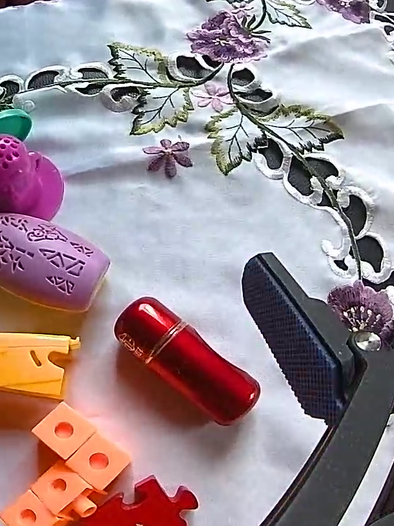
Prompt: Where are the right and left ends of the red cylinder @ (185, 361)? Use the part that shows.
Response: (247, 412) and (125, 308)

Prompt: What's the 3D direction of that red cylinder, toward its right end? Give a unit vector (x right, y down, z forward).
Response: [0.77, 0.63, -0.14]

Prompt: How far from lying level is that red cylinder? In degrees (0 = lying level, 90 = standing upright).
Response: 1°

